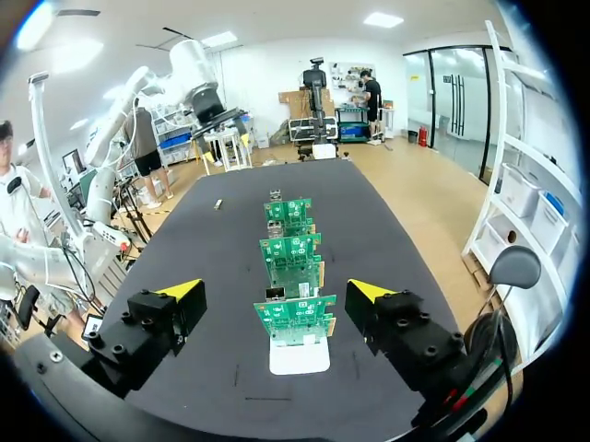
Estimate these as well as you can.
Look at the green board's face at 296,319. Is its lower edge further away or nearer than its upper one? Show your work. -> Normal (right, down, forward): x=0.07, y=0.57, z=-0.82
Result: Further away.
